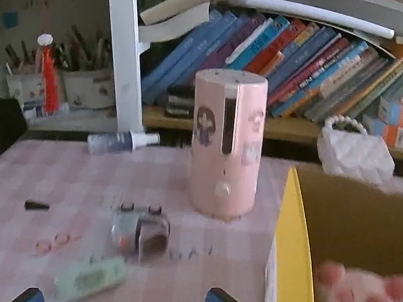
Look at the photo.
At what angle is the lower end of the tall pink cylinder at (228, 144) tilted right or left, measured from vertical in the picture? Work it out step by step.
Ends: lower (224, 219); upper (230, 69)
Result: Left by 2 degrees
